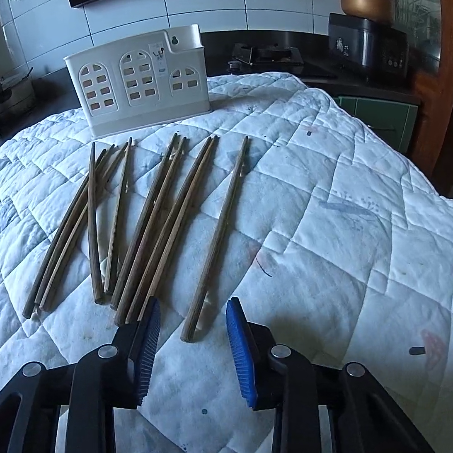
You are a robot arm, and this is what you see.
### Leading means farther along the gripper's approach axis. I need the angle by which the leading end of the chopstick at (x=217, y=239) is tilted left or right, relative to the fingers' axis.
21 degrees right

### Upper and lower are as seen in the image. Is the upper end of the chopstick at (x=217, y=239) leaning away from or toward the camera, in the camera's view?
away from the camera

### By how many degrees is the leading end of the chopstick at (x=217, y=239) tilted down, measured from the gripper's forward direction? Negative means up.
-37

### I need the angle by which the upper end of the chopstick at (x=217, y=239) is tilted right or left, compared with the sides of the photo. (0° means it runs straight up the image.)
17 degrees right

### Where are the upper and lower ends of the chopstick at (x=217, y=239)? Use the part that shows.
(x=246, y=136) and (x=184, y=341)

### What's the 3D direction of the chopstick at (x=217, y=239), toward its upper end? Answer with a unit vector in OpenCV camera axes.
(0.20, -0.72, 0.67)

